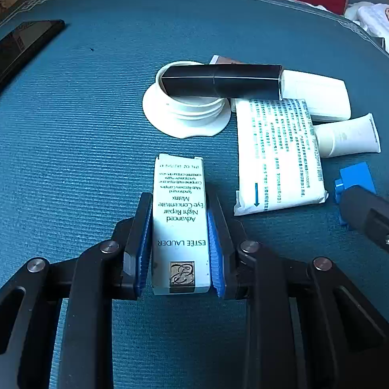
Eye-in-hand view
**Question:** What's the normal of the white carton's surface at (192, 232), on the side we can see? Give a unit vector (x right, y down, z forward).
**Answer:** (0.16, -0.42, -0.89)

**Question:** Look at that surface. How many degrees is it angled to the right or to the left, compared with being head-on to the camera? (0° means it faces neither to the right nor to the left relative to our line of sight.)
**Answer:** 9° right

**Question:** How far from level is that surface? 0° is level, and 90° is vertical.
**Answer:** 2°

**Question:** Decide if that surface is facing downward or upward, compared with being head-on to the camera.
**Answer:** up

